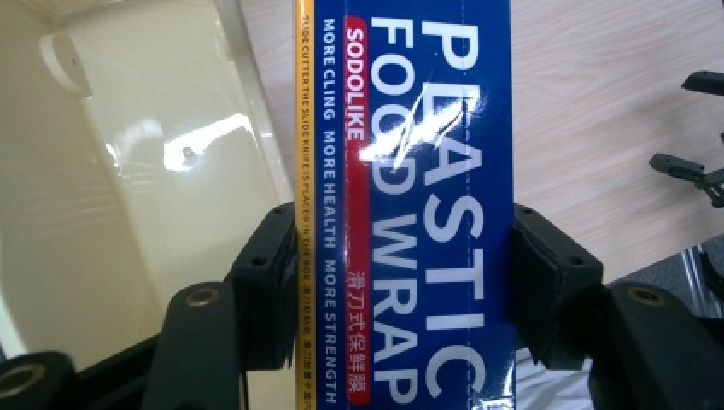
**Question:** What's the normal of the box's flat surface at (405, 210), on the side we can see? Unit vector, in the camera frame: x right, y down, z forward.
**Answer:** [0.10, -0.06, -0.99]

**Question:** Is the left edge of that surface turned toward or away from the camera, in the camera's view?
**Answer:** toward the camera

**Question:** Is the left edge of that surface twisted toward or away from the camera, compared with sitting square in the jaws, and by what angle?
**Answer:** 6 degrees toward the camera

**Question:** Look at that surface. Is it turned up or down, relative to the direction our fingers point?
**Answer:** up

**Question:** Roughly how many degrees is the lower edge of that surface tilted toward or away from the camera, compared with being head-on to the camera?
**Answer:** 2 degrees toward the camera

